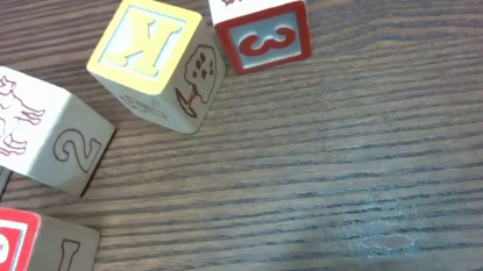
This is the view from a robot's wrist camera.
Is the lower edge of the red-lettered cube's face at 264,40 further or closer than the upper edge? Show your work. Normal (right, down, forward): (0.15, 0.88, -0.45)
Result: further
